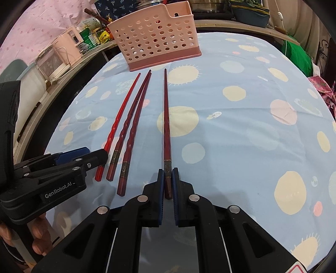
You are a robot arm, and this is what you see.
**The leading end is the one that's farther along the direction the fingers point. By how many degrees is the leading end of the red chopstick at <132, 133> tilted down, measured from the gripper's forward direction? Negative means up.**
-44

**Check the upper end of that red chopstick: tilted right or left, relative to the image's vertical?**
right

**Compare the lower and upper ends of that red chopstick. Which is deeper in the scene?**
upper

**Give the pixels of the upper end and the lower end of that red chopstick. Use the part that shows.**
<150, 73> and <120, 196>

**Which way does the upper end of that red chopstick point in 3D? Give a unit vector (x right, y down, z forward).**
(0.06, -0.84, 0.54)

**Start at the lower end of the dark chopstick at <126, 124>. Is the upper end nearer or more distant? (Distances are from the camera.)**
more distant

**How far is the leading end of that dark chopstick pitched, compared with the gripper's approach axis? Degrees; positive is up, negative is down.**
45

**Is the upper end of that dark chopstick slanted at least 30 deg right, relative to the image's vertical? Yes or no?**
no

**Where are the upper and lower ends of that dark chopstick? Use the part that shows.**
<150, 69> and <109, 180>

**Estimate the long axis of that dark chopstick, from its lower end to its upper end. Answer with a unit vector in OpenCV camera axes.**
(0.13, -0.84, 0.53)

